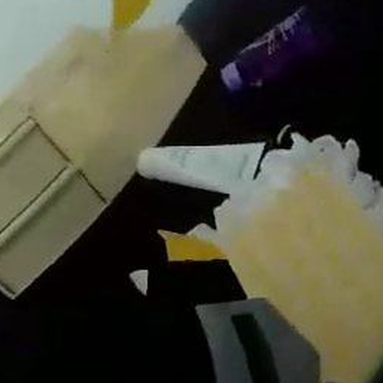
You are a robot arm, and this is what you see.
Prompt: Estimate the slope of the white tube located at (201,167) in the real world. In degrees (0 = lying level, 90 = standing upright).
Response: 13°

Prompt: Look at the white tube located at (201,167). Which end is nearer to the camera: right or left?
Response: the right end

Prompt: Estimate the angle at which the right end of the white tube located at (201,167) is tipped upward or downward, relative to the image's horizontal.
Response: downward by 4°

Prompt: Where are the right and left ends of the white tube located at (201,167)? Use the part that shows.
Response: (262,170) and (138,161)

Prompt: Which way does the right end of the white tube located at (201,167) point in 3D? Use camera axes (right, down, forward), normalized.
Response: (0.87, 0.15, -0.48)

